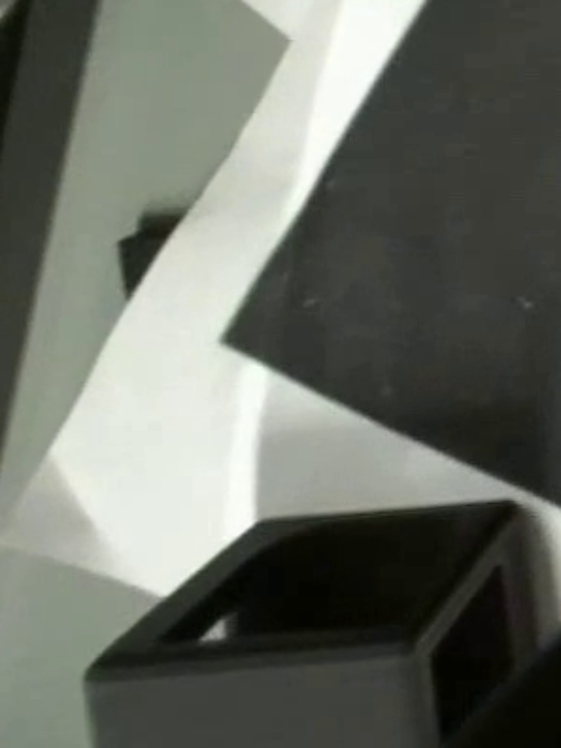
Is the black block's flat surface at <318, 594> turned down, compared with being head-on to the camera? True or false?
False

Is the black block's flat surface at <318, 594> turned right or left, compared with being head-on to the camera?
Left

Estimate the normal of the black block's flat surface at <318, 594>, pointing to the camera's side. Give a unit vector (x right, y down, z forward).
[-0.14, -0.95, -0.29]

